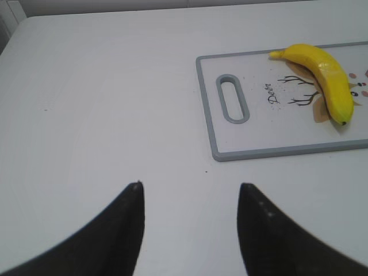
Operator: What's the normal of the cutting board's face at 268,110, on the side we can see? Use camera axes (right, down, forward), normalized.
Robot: (-0.05, -0.59, -0.80)
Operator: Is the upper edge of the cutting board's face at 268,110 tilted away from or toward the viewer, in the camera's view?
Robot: away
